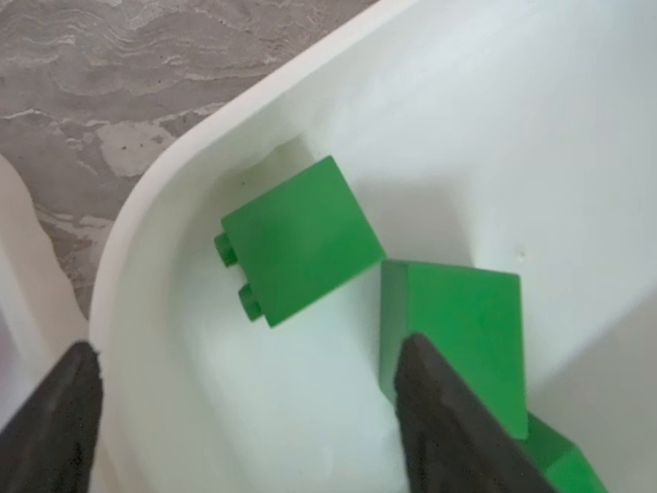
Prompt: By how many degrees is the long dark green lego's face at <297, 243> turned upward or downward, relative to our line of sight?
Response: up by 1°

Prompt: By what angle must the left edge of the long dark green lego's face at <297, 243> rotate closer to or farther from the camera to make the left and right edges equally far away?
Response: turn it farther from the camera by 3°

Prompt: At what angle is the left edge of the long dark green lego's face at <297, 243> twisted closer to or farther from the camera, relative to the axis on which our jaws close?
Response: farther by 3°

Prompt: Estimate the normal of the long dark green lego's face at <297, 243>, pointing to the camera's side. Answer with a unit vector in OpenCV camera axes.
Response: (0.11, -0.01, -0.99)

